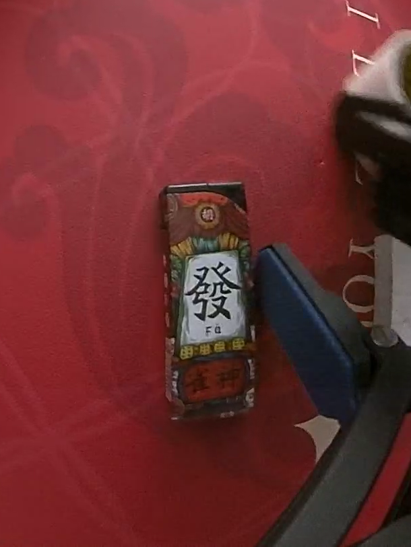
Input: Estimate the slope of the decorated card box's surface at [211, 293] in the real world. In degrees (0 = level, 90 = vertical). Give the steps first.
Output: Normal (right, down, forward): [0.25, -0.03, -0.97]
Up: [0.30, -0.01, -0.95]
Result: 3 degrees
